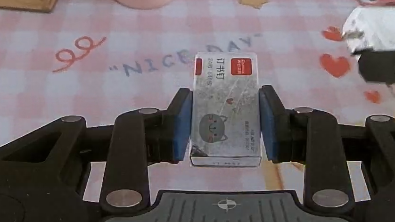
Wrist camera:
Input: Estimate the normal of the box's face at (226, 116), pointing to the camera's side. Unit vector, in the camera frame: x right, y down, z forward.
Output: [-0.08, -0.53, -0.85]
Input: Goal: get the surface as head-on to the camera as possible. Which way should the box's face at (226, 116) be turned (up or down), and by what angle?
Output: Turn it 31 degrees down
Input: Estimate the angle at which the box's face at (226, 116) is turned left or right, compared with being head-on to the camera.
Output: 1 degree left
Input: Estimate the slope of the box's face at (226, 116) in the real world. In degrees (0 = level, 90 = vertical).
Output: 9 degrees
